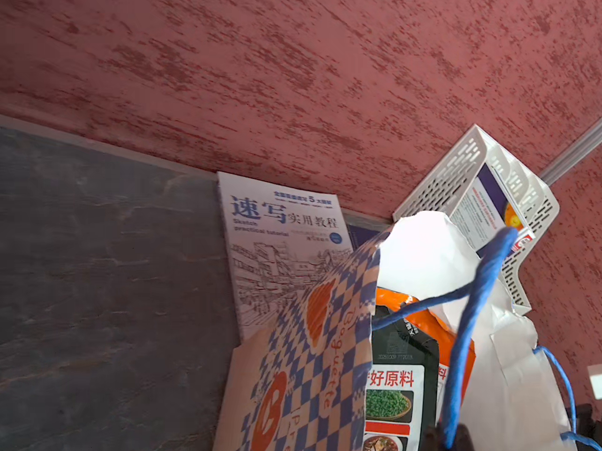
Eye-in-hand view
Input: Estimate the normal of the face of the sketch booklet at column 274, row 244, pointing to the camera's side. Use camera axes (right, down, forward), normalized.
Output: (0.39, -0.61, -0.69)
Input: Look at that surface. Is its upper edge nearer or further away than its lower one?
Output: further away
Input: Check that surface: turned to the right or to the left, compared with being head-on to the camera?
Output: right
